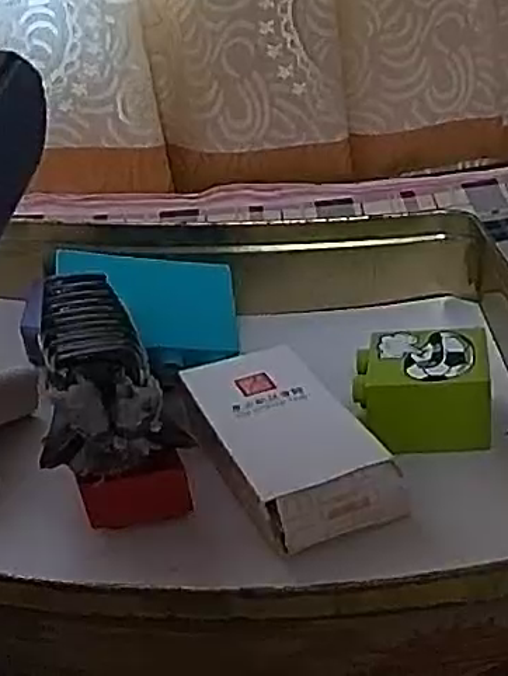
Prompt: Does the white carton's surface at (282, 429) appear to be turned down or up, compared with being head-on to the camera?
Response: Up.

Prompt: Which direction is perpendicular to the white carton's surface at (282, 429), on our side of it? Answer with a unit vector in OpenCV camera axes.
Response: x=-0.08, y=-0.84, z=-0.54

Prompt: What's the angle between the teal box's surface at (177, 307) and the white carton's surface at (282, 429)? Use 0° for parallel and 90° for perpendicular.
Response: 31°.

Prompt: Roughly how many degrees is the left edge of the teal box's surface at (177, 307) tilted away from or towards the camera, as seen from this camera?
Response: Towards by 6°.

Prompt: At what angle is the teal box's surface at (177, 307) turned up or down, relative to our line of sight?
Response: Up by 31°.

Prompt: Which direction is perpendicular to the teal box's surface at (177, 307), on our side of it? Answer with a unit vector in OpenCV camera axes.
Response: x=0.15, y=-0.49, z=-0.86

